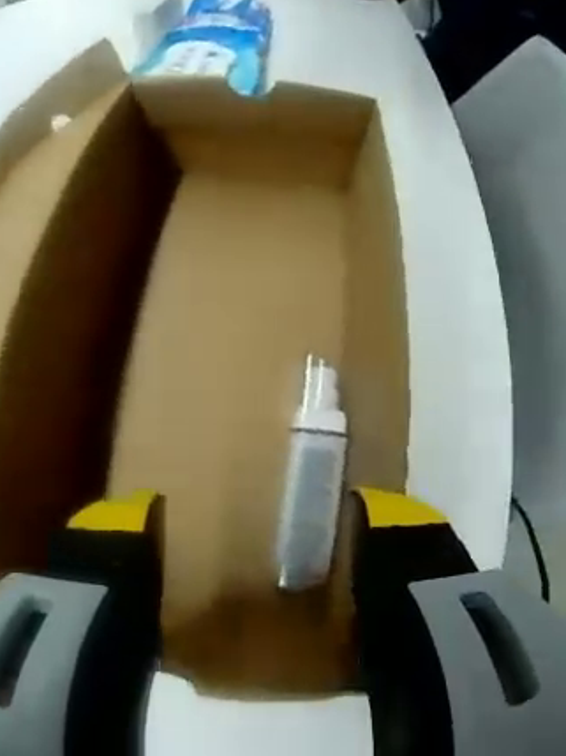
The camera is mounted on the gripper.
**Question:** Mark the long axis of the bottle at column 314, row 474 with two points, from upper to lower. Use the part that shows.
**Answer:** column 326, row 356 and column 297, row 590

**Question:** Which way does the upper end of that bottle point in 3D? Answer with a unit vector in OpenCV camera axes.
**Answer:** x=0.12, y=-0.95, z=0.28

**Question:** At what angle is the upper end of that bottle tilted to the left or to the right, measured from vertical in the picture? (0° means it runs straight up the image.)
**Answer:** 7° right

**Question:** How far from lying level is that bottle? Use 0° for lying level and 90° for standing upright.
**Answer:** 2°

